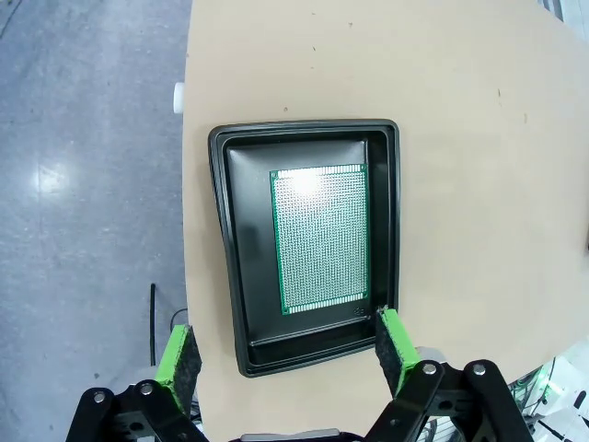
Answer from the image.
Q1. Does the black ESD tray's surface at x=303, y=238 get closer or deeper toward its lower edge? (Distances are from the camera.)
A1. Deeper.

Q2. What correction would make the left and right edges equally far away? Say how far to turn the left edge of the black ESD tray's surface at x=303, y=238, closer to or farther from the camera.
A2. Turn it 19 deg farther from the camera.

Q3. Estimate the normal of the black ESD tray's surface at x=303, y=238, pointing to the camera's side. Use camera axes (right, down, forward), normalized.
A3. [0.29, 0.19, -0.94]

